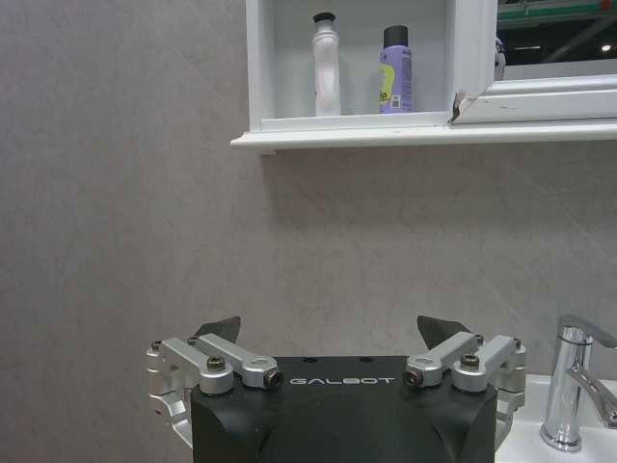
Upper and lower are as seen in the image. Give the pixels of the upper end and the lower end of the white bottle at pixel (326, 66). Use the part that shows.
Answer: (324, 12) and (328, 115)
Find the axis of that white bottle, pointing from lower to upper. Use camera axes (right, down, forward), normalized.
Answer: x=-0.04, y=-1.00, z=-0.07
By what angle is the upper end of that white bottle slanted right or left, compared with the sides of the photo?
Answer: 2° left
